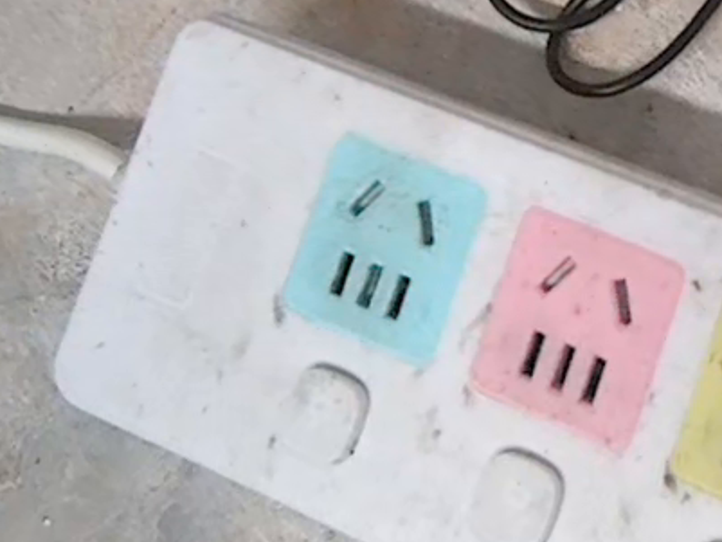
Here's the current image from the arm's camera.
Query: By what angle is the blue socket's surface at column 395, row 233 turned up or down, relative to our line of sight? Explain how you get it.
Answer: Normal (right, down, forward): (-0.50, -0.04, -0.86)
Result: 4 degrees up.
